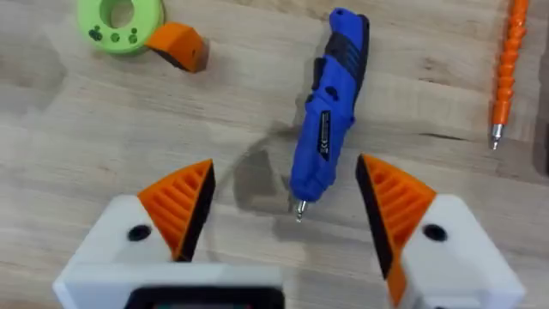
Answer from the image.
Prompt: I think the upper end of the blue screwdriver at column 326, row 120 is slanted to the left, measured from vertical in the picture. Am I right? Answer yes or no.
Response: No.

